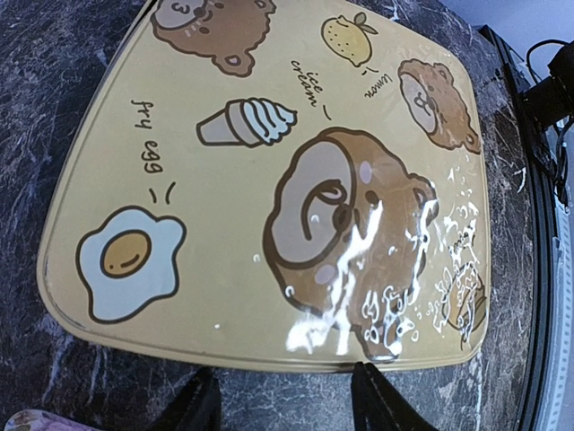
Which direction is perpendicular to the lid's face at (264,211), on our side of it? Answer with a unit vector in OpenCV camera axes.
[0.38, -0.27, -0.89]
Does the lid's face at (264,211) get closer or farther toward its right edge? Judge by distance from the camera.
Farther
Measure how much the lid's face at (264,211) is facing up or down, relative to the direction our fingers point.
Up by 40°
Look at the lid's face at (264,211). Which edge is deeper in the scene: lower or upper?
Upper
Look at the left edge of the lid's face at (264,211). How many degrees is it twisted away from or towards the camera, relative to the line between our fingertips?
Towards by 22°
